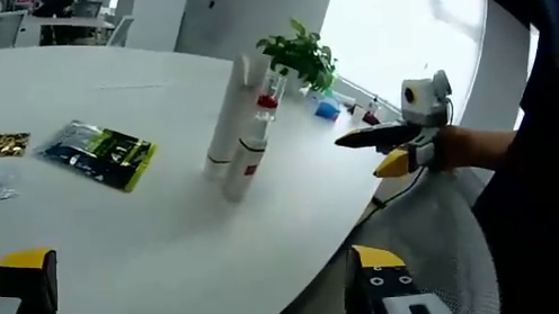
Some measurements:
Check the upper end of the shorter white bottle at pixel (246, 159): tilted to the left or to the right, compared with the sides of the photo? Right.
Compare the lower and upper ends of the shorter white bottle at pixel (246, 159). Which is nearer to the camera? Upper.
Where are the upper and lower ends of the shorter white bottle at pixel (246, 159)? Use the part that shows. (263, 118) and (228, 200)
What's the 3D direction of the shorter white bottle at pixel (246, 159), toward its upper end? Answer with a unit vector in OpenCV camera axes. (0.41, -0.83, -0.38)
